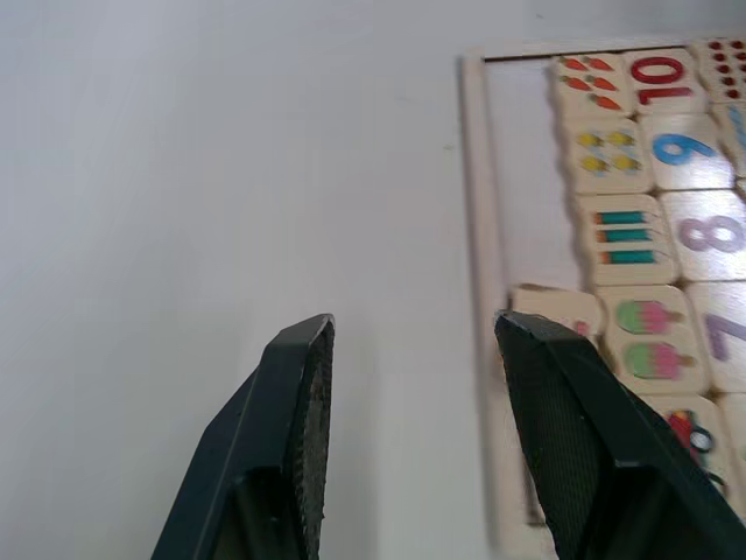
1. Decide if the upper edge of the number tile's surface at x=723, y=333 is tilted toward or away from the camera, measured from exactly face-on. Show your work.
Normal (right, down, forward): x=-0.13, y=-0.41, z=-0.90
Result: Away from the camera
